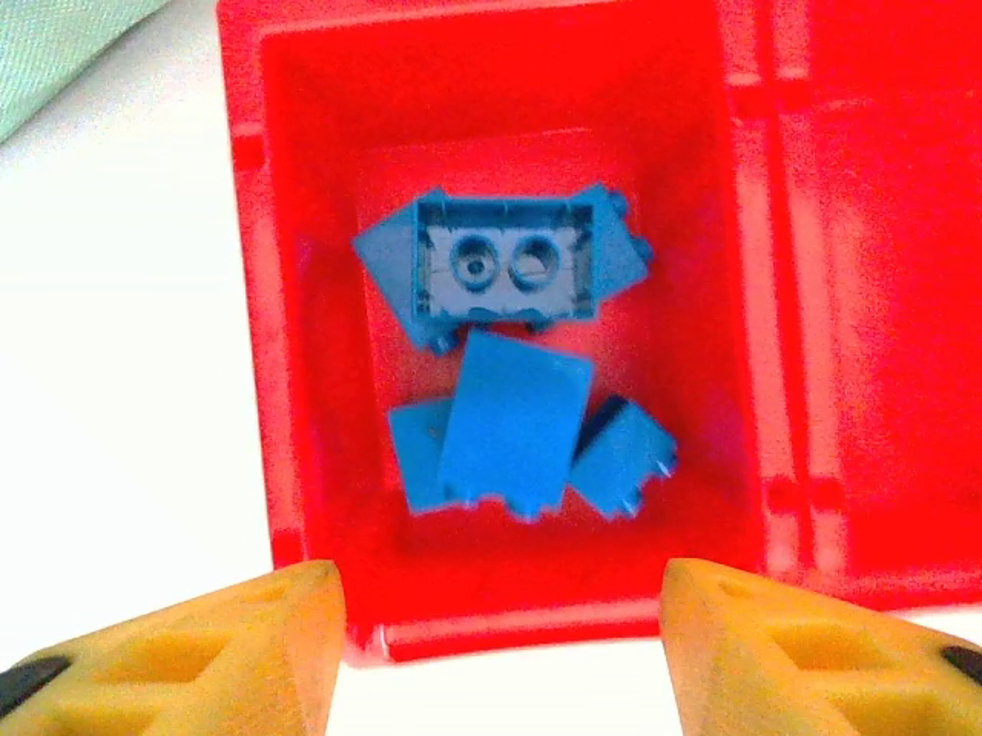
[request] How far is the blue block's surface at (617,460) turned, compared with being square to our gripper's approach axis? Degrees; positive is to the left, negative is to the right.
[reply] -1
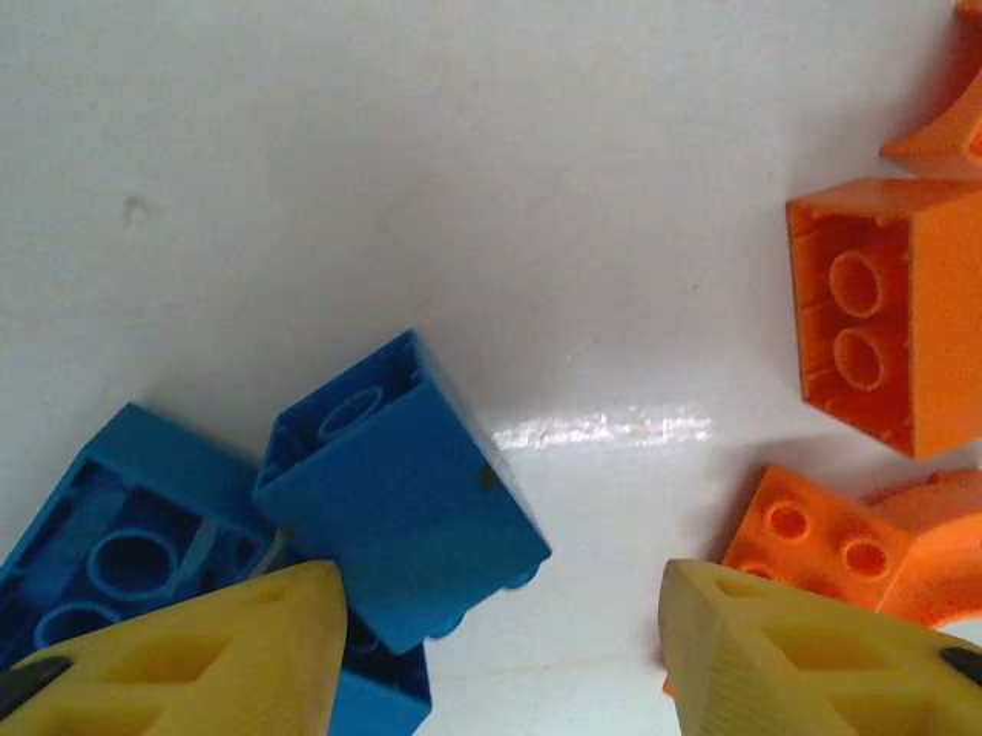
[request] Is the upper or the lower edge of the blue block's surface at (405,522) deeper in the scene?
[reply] lower
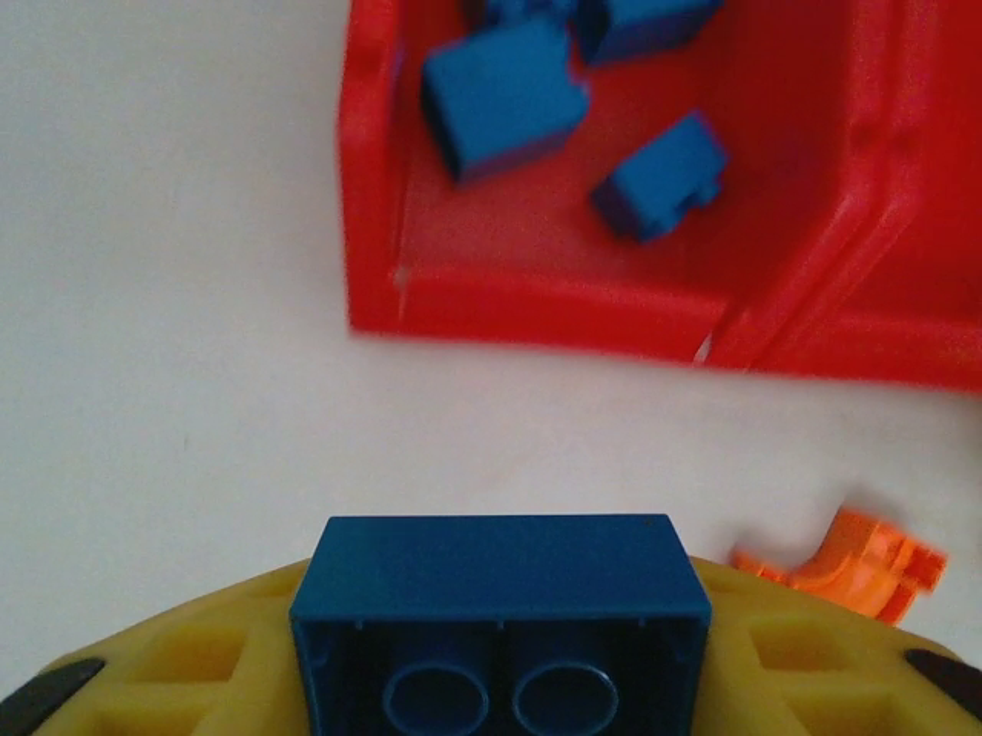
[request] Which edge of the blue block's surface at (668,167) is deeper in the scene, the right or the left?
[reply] right
